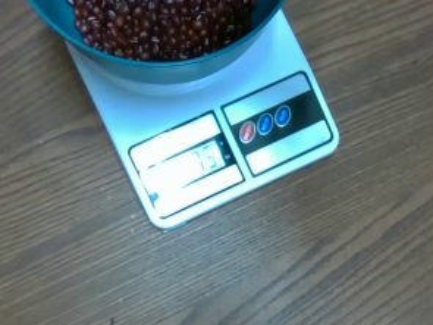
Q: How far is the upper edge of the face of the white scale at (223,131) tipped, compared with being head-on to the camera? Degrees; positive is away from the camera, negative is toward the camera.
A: 14
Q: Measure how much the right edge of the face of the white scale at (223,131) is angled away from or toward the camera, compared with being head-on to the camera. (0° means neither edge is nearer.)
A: 4 deg away.
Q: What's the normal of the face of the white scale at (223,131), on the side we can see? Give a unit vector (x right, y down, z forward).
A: x=0.06, y=-0.19, z=-0.98
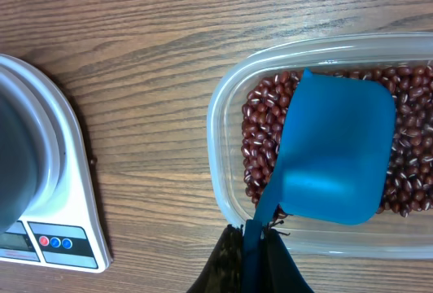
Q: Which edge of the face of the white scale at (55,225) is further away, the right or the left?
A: Left.
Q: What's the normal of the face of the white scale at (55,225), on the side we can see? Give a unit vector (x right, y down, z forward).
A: x=-0.32, y=0.34, z=-0.88
